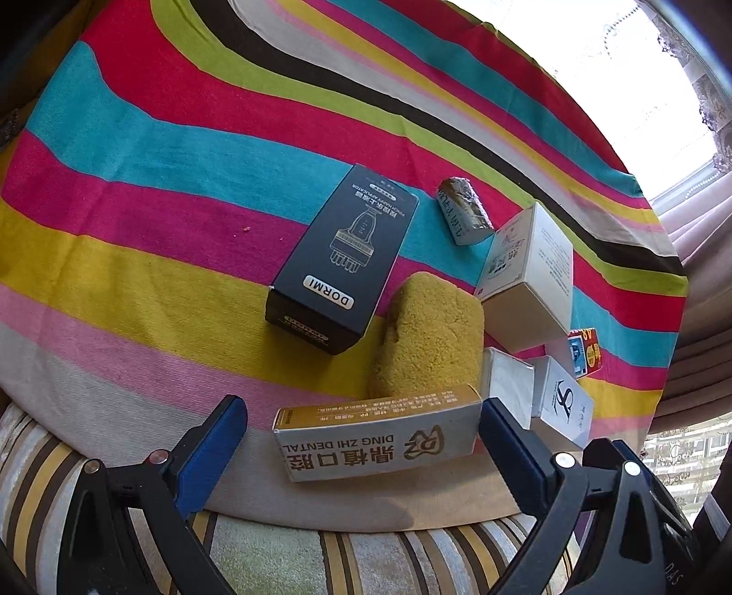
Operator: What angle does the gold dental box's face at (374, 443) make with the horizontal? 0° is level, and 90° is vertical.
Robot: 37°
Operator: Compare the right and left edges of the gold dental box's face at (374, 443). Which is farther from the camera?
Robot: right
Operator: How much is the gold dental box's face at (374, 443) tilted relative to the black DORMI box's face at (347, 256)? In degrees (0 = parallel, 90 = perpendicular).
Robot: 36°
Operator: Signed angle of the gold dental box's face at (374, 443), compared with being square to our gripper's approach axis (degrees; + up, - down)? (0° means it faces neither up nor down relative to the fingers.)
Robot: -1
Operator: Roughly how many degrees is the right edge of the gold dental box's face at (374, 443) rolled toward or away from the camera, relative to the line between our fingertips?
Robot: 4° away
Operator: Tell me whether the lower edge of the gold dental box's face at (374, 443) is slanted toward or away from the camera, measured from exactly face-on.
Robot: away
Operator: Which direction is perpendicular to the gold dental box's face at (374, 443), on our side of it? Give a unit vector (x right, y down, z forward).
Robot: (0.11, 0.21, -0.97)
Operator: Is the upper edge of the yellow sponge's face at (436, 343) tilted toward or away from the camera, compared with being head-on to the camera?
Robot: away
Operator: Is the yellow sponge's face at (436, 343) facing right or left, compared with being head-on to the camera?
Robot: right
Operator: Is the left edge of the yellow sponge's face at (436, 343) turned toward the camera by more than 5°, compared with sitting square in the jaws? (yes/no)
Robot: yes
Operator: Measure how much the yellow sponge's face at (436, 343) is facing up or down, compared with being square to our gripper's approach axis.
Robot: 34° up
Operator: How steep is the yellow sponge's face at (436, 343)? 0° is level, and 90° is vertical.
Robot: 1°
